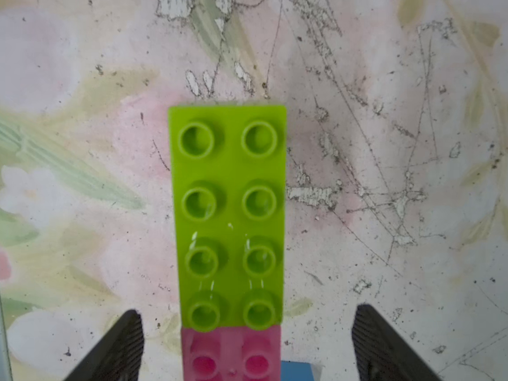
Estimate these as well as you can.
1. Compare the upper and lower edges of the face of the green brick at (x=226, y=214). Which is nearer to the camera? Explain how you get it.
Normal (right, down, forward): (0.01, 0.32, -0.95)
Result: upper
